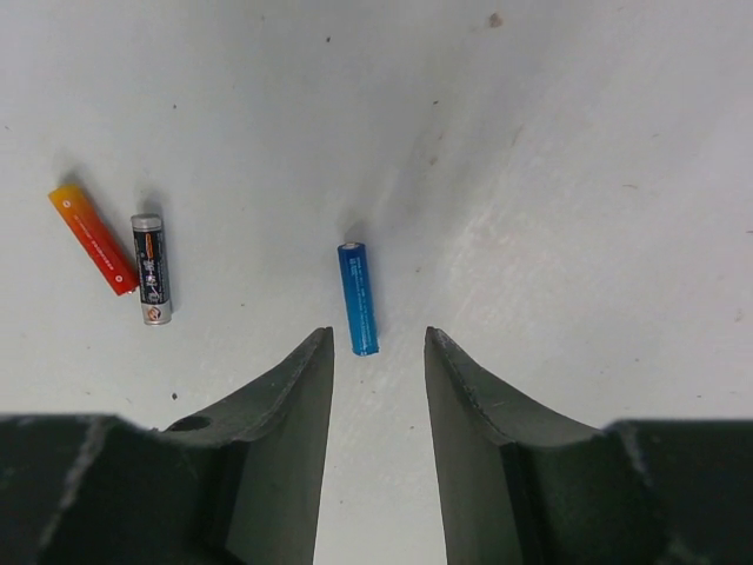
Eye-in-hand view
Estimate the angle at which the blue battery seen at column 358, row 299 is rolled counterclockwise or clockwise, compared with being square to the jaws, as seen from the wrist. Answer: CCW by 7 deg
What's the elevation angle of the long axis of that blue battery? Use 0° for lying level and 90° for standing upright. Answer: 1 deg
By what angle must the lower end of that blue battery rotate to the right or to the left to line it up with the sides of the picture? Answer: Turn it left by 8 deg
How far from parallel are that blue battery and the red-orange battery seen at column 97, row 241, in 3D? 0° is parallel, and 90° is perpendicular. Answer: 20 deg
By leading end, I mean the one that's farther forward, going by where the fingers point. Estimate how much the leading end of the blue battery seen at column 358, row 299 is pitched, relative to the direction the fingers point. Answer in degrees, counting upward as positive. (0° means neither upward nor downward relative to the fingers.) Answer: 59
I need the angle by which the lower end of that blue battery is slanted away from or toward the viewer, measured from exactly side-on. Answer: Away by 22 deg
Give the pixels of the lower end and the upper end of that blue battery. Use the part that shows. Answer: column 366, row 355 and column 349, row 242
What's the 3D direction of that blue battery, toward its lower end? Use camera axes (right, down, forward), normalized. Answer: [0.12, 0.93, 0.33]
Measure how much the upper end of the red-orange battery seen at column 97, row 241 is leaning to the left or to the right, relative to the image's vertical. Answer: Left by 36 deg
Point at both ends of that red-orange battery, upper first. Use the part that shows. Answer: column 59, row 187 and column 133, row 290
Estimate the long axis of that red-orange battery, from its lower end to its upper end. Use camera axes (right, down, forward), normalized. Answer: [-0.46, -0.84, -0.28]
